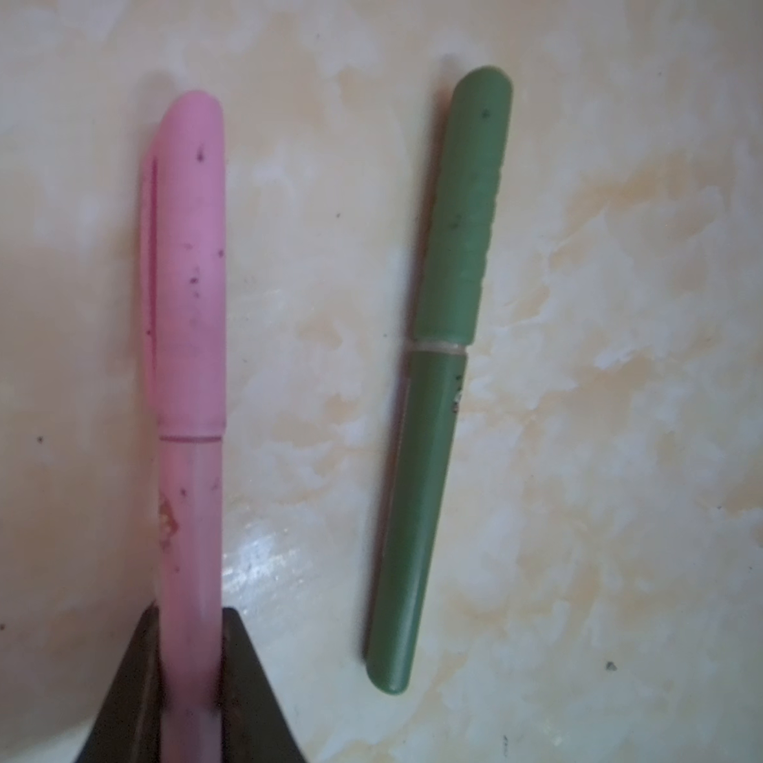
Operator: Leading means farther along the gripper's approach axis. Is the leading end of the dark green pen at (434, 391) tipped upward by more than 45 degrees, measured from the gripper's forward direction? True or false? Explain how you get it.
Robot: Ends: upper (487, 67); lower (385, 691)
Axis, lower to upper (right, down, forward): (0.15, -0.99, -0.01)
Fingers: (-0.37, -0.45, 0.81)
Result: true
